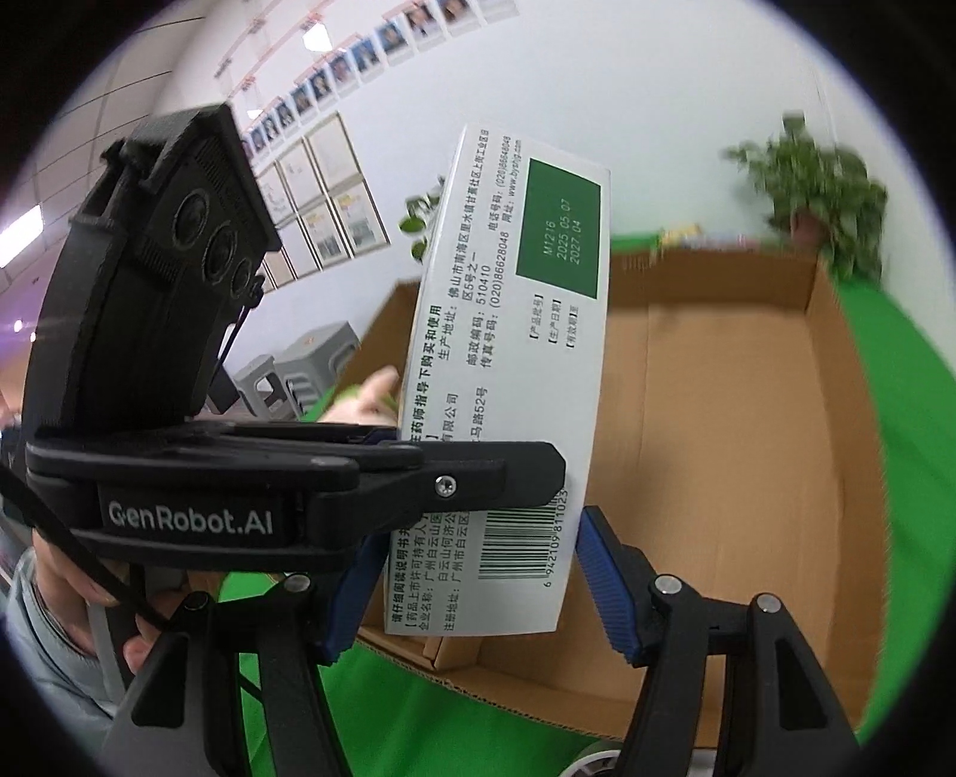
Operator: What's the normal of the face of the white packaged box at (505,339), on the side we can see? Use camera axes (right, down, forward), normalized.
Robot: (0.31, -0.06, -0.95)
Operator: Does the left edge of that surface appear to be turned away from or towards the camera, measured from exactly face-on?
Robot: towards
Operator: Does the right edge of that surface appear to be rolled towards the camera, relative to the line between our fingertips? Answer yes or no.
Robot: no
